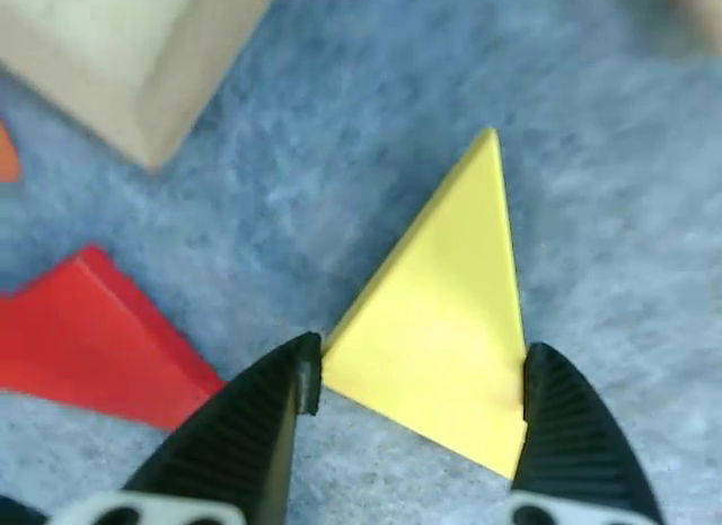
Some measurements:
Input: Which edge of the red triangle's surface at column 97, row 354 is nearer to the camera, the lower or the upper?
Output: upper
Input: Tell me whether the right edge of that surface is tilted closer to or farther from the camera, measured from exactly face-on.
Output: closer
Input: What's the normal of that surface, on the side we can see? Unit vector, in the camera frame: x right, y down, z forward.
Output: (-0.08, 0.50, -0.86)
